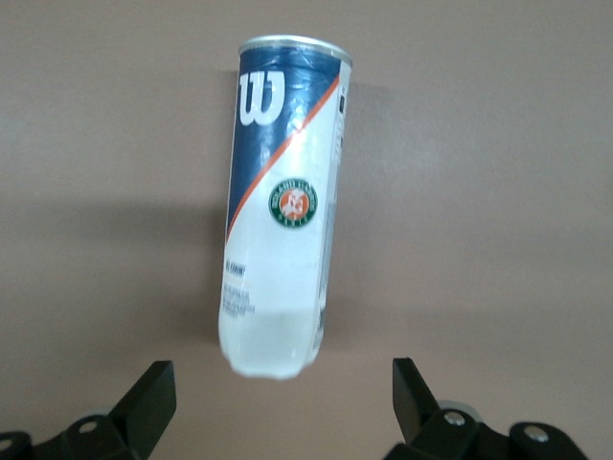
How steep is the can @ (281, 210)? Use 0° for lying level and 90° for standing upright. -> 3 degrees
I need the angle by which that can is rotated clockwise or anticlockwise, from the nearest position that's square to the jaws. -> clockwise by 8 degrees
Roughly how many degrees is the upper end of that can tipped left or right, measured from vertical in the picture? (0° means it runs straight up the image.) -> right by 6 degrees
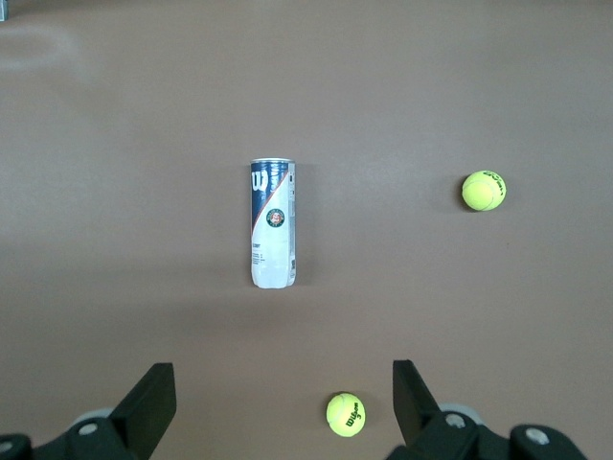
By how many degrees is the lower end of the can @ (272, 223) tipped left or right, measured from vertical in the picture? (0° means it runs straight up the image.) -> 0 degrees
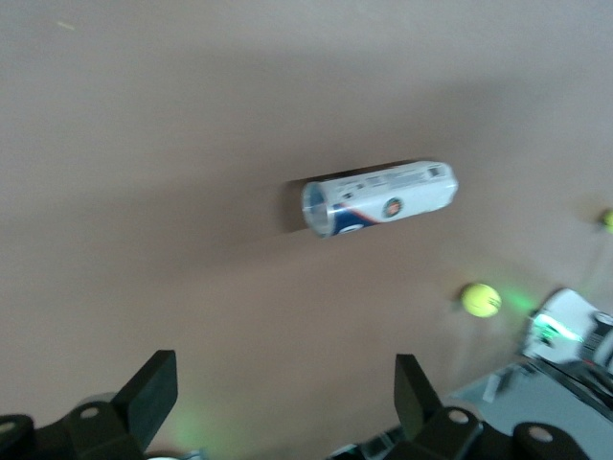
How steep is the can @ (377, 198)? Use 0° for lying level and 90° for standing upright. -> 0 degrees
